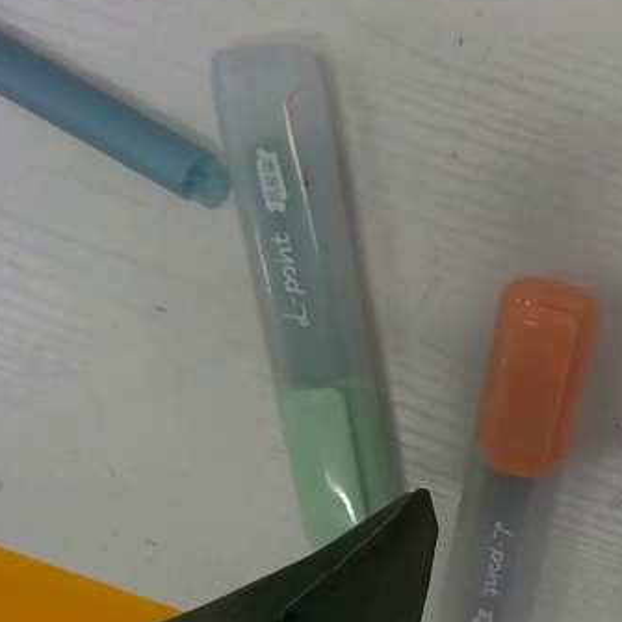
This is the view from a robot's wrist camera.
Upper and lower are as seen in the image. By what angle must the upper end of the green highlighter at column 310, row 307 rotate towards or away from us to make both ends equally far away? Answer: turn it away from us by 3°
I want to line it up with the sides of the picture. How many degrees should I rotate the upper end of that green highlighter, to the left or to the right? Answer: turn it right by 10°
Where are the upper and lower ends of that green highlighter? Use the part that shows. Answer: column 265, row 45 and column 351, row 539
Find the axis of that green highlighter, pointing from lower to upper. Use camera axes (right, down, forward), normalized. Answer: (-0.14, -0.99, -0.06)
